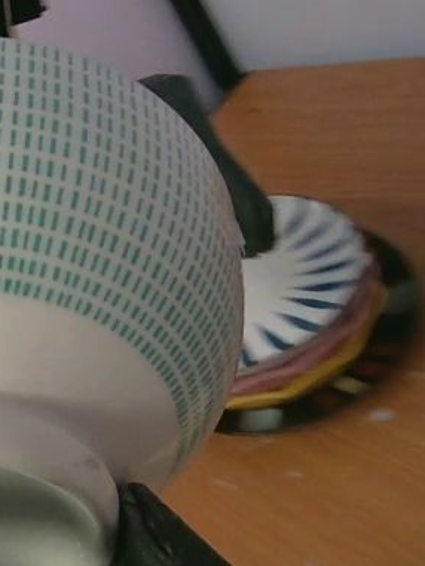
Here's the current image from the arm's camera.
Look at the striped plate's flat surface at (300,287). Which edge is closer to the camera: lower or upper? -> The lower edge
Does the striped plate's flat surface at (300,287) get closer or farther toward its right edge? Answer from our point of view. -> Closer
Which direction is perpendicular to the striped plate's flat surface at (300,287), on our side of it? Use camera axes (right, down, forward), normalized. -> (-0.44, -0.67, -0.60)
